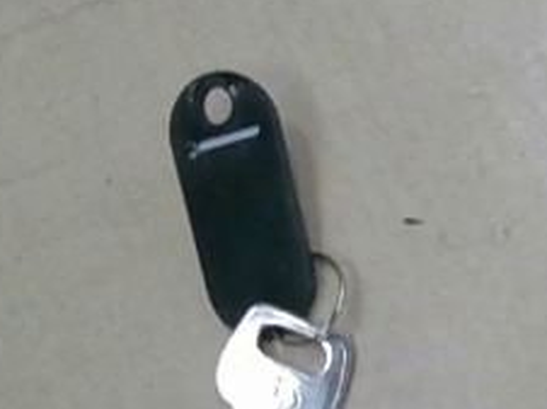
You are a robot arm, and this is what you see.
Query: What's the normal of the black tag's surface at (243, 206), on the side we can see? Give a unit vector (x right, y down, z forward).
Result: [-0.46, -0.05, -0.89]
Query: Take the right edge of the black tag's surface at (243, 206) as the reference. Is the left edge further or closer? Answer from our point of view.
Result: Further.
